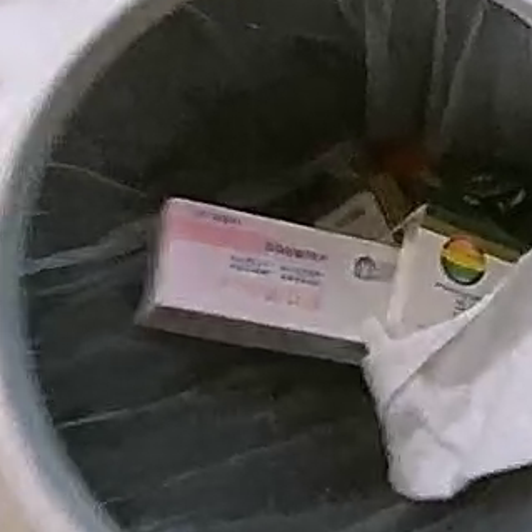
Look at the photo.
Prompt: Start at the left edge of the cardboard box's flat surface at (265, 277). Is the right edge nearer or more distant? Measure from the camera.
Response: More distant.

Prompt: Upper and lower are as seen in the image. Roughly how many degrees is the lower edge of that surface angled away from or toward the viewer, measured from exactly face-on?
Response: Toward the viewer by 19 deg.

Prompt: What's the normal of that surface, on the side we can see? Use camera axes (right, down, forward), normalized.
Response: (0.25, -0.32, -0.91)

